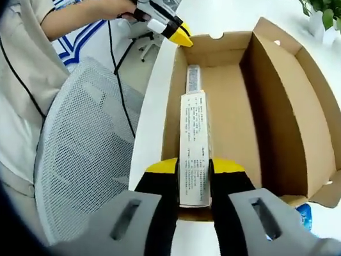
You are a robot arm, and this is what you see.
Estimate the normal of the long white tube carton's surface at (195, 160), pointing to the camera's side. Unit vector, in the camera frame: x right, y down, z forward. x=-0.35, y=-0.35, z=-0.87
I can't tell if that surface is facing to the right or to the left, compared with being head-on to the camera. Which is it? Left
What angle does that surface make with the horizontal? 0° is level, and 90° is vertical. 2°
